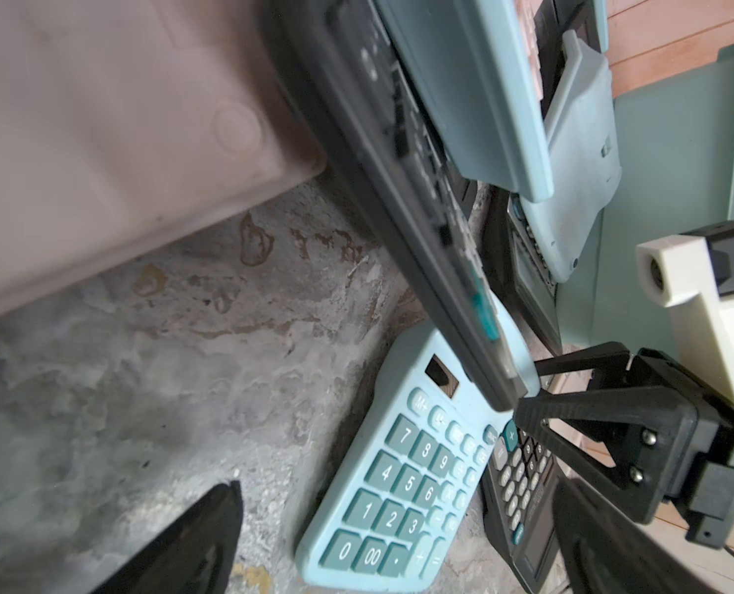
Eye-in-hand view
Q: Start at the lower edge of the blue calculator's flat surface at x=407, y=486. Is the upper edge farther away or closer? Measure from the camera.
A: Closer
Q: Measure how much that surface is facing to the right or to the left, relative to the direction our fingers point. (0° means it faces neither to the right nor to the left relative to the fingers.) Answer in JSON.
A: {"direction": "right", "degrees": 37}
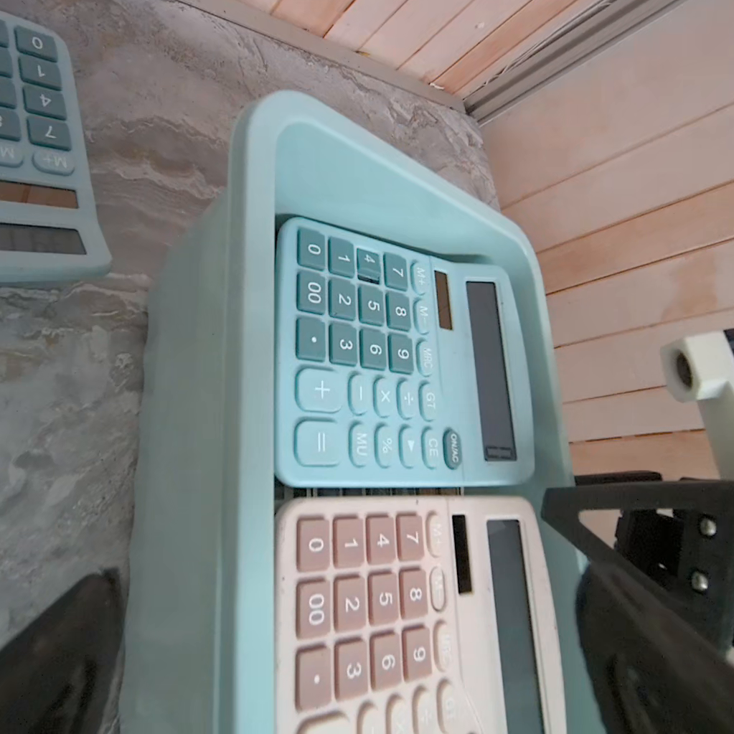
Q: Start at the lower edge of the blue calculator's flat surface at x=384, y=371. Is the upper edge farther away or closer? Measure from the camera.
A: Farther away
